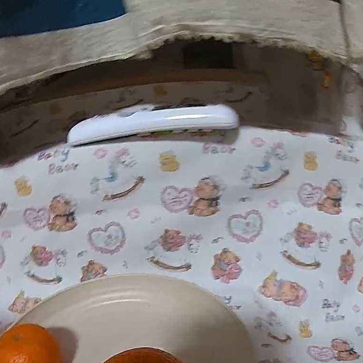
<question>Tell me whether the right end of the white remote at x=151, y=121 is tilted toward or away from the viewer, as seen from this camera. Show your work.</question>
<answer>Ends: right x=239, y=118; left x=65, y=136
Axis, left to right (right, down, forward): (0.99, -0.04, -0.12)
Result: Toward the viewer.</answer>
